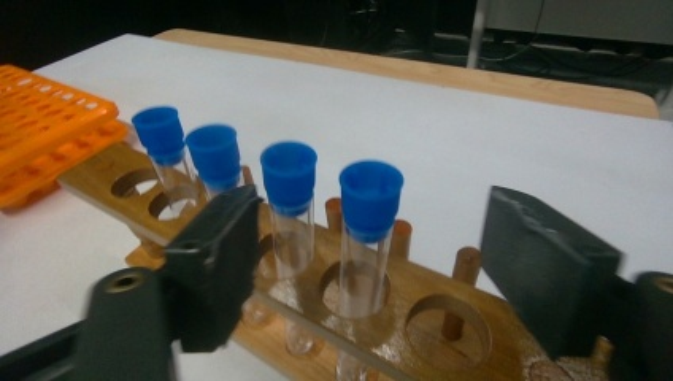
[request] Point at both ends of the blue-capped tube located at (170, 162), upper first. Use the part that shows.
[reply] (147, 108) and (192, 212)
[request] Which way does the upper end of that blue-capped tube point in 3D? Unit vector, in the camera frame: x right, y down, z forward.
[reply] [-0.04, -0.75, -0.66]
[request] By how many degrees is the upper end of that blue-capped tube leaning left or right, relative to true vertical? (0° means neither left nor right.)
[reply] 3 degrees right
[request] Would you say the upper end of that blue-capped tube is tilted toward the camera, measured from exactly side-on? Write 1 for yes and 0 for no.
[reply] 1
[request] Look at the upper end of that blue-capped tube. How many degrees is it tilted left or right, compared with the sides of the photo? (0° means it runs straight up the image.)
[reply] 24 degrees left
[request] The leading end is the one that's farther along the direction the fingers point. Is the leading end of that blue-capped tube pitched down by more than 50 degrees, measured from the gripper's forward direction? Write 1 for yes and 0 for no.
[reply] 1
